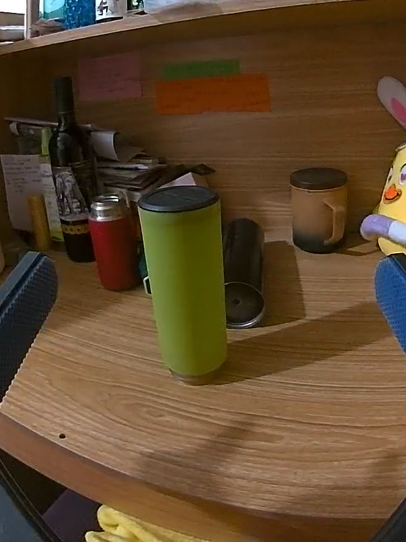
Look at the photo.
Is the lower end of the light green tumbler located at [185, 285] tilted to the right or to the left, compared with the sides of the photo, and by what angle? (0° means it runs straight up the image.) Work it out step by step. Ends: lower [196, 383]; upper [176, 186]
Result: 6° right
